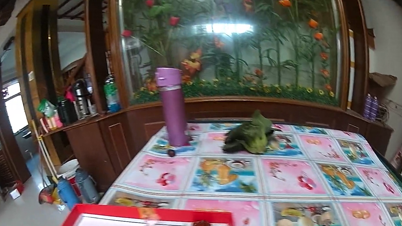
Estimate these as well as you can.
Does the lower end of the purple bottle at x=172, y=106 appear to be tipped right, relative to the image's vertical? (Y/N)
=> Y
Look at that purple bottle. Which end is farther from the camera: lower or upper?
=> Lower
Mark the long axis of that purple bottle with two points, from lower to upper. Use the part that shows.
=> x=179, y=146 and x=167, y=66
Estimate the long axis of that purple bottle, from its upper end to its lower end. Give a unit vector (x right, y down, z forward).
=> [0.09, 0.96, 0.26]
